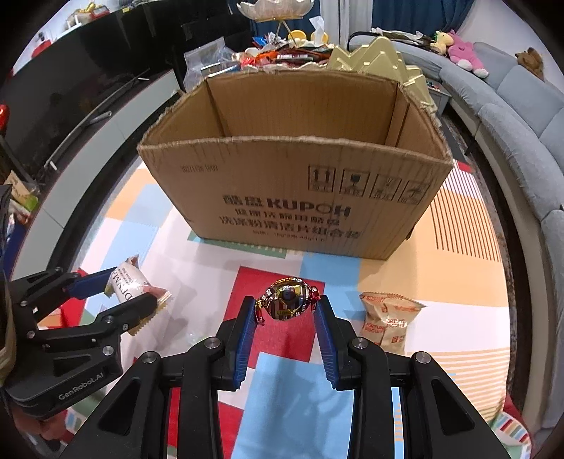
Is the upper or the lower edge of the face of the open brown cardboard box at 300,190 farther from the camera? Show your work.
Normal (right, down, forward): (-0.18, 0.86, -0.48)
Result: The lower edge.
